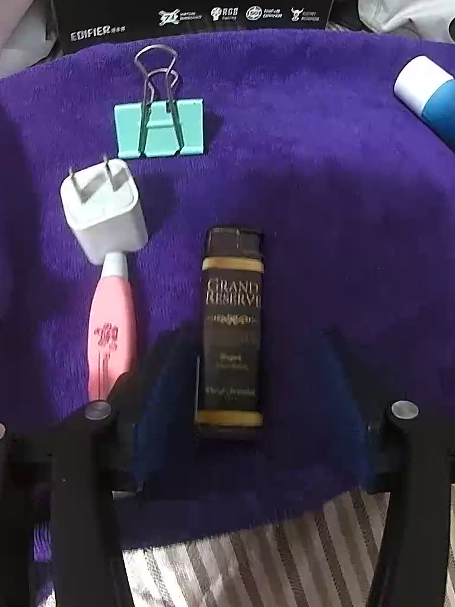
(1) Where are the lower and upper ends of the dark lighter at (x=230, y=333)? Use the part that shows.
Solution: (x=228, y=440) and (x=233, y=226)
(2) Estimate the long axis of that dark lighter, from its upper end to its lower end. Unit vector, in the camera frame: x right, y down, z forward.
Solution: x=-0.03, y=0.94, z=-0.34
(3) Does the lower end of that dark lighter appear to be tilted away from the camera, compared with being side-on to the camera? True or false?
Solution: false
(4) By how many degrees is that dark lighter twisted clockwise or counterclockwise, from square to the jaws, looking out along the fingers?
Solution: 0°
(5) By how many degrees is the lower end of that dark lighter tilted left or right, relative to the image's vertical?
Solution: left by 1°
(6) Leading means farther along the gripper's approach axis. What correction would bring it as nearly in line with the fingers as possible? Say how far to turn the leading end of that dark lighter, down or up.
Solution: turn it down by 46°
